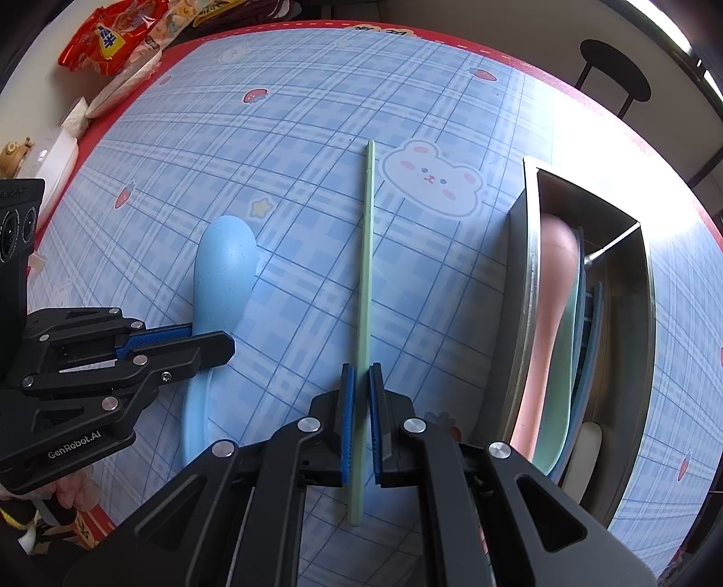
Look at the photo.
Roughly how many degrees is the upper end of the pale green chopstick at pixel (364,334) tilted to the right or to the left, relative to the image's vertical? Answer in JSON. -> {"direction": "right", "degrees": 2}
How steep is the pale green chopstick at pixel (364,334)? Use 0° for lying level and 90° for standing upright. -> 1 degree
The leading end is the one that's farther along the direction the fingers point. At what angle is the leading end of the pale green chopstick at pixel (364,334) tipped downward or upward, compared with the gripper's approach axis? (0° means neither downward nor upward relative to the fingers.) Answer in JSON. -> {"direction": "up", "degrees": 61}
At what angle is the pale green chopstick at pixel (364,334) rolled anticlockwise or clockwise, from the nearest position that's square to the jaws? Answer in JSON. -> {"direction": "clockwise", "degrees": 3}
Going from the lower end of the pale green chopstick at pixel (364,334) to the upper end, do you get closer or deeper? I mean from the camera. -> deeper
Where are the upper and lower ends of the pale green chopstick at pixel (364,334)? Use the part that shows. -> (371,140) and (355,525)
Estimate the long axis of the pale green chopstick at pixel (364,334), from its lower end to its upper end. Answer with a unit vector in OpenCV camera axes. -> (0.04, -0.96, 0.26)
